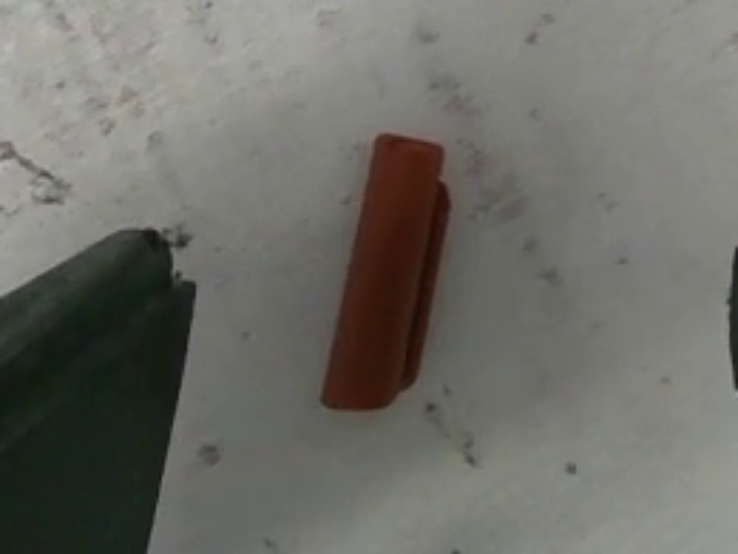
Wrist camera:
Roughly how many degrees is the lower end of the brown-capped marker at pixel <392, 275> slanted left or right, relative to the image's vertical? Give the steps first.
Ends: lower <367, 414>; upper <416, 140>
Result: 10° left.

